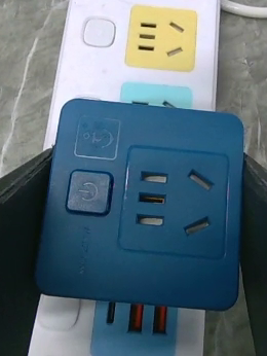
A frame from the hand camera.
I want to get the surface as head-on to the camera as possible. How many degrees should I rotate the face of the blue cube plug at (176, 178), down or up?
Turn it 9 degrees down
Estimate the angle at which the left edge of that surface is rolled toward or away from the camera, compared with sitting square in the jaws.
2 degrees toward
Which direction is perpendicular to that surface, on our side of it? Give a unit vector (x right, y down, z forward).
x=-0.03, y=-0.15, z=-0.99
